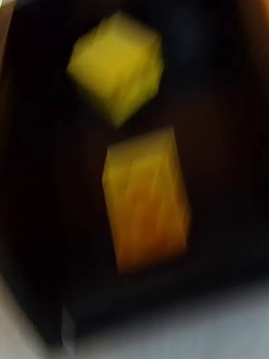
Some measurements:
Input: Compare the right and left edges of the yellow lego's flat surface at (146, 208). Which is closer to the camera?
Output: right
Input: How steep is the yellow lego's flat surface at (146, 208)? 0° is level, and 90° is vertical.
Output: 0 degrees
